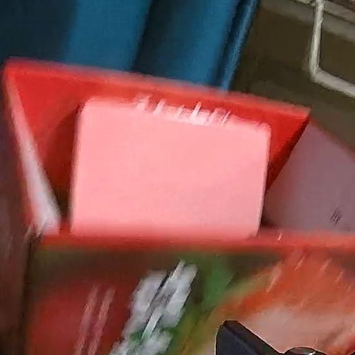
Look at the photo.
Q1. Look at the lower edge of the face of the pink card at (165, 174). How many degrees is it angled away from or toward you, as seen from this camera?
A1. Away by 4°

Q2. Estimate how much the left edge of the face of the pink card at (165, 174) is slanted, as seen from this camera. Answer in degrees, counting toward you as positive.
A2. 24

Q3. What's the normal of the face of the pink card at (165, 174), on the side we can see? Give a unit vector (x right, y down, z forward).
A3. [0.43, 0.07, -0.90]

